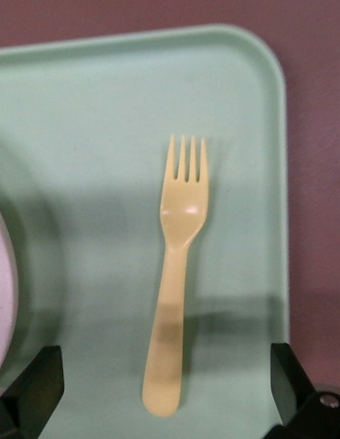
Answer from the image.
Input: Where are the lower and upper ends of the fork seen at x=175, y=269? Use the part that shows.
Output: x=155, y=415 and x=192, y=136
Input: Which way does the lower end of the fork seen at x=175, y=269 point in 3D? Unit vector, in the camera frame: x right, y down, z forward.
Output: [-0.13, 0.99, 0.09]
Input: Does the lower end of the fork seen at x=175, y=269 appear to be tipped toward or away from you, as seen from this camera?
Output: away
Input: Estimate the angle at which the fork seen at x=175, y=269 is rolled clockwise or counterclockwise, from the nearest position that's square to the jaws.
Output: CW by 8°
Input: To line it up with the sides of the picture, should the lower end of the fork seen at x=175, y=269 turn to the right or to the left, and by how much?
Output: turn it right by 7°
